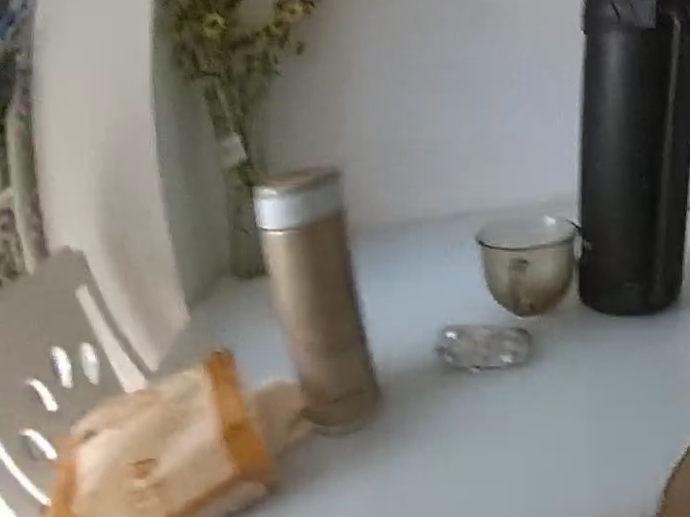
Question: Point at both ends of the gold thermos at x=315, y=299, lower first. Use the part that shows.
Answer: x=350, y=424 and x=293, y=172

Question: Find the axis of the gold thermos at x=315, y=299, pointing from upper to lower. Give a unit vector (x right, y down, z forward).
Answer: (0.21, 0.94, 0.25)

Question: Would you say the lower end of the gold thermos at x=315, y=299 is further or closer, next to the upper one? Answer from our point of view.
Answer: Further

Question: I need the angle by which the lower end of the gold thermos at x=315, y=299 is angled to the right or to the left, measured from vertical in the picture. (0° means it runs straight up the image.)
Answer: 13° to the right

